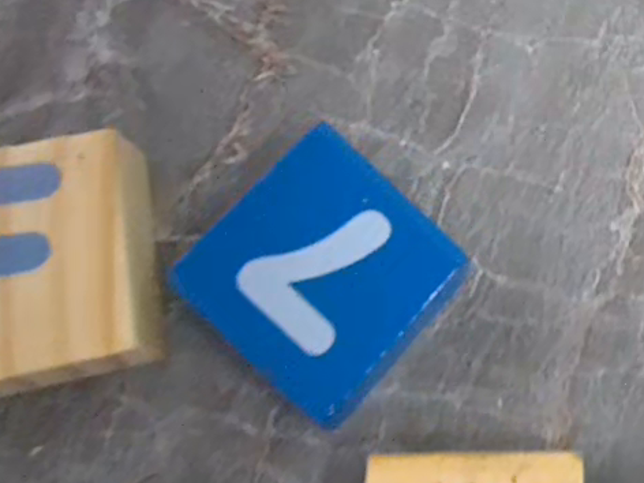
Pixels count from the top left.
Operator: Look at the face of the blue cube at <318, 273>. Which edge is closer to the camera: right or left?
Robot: Right
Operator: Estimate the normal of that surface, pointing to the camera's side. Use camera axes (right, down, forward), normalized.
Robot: [-0.16, -0.20, -0.97]
